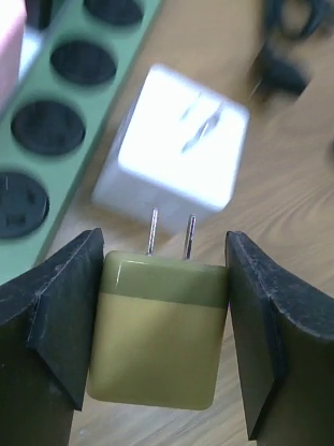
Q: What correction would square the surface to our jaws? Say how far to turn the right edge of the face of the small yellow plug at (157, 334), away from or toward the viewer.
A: Turn it toward the viewer by 5 deg.
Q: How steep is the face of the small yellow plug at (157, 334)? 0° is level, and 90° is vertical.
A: 23 deg.
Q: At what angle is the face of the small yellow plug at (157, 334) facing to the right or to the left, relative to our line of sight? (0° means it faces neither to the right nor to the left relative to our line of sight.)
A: To the right by 1 deg.
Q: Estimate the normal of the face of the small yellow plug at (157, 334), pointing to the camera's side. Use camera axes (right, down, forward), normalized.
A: [0.04, 0.00, -1.00]
